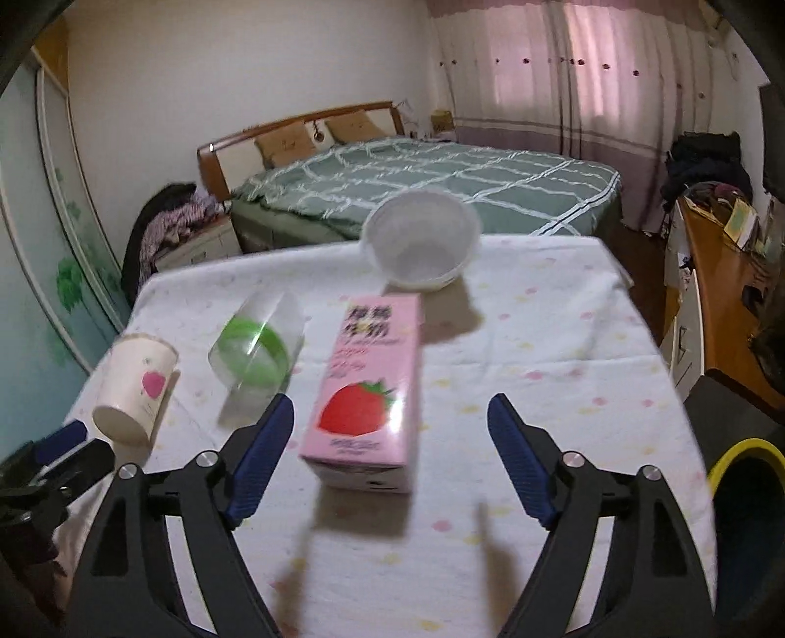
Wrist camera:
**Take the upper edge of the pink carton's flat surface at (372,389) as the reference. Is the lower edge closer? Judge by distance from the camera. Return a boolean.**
true

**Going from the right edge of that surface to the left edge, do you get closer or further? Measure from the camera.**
further

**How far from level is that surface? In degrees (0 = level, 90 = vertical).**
2°

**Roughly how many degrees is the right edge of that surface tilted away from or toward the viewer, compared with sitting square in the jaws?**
toward the viewer by 7°

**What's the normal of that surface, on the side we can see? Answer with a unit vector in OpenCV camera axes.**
x=-0.11, y=-0.77, z=-0.63

